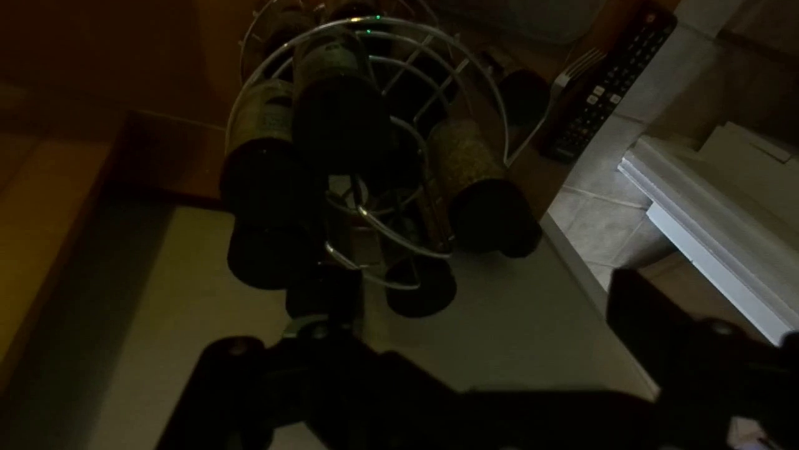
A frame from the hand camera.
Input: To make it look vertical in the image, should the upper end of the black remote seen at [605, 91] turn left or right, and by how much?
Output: turn it left by 36 degrees
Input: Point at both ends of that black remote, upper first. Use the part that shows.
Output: [665, 9] and [553, 162]
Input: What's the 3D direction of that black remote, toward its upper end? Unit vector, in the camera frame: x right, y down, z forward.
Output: [0.42, -0.74, -0.53]
